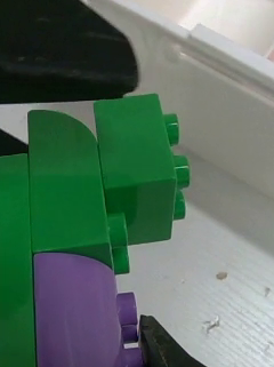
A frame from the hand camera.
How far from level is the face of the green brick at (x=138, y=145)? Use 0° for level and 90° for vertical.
12 degrees
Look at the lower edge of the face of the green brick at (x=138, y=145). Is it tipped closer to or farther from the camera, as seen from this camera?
closer to the camera
